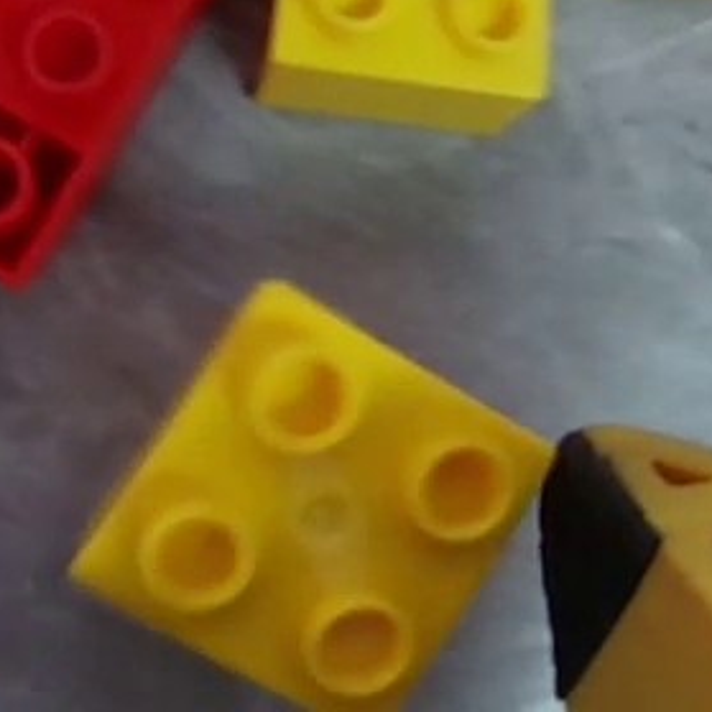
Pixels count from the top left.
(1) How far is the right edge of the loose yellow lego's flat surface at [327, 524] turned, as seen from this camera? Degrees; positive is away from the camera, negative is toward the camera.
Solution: 11
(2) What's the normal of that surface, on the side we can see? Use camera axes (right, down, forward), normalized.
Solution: x=0.21, y=0.01, z=-0.98
